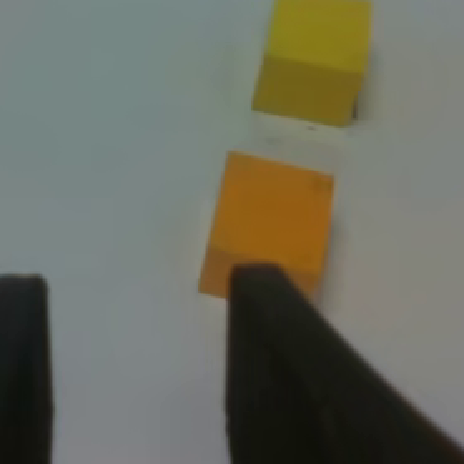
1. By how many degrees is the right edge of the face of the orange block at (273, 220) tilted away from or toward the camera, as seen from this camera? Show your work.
Normal (right, down, forward): x=0.15, y=-0.44, z=-0.88
Result: Away by 12°
